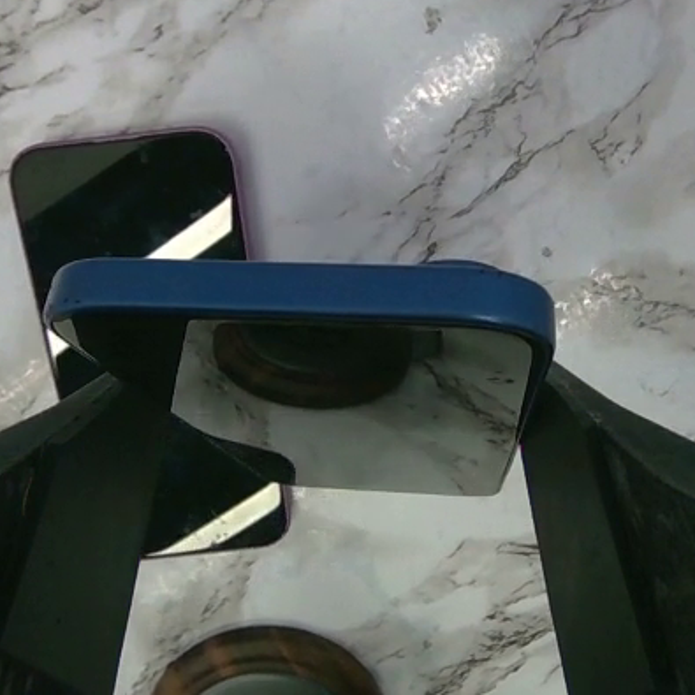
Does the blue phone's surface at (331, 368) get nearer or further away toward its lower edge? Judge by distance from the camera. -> Further away.
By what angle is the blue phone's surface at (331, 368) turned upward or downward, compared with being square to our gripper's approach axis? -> Down by 12°.
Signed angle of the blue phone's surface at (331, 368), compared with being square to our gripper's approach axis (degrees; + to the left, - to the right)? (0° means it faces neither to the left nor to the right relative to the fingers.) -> 4
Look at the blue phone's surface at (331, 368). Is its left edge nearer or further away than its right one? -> Further away.
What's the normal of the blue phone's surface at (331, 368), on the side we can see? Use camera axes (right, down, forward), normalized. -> [-0.08, 0.92, -0.38]
